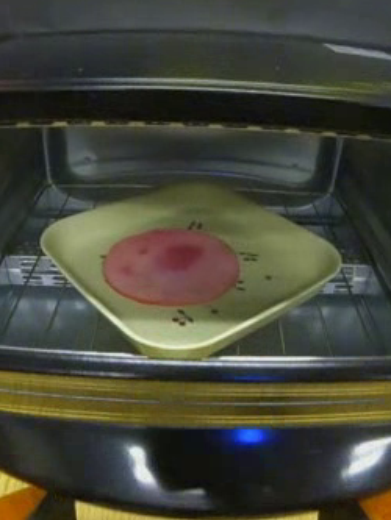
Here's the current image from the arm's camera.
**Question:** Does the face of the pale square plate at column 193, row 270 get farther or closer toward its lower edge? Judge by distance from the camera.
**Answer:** closer

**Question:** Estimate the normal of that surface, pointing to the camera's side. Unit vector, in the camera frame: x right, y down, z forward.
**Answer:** x=0.03, y=-0.74, z=-0.67

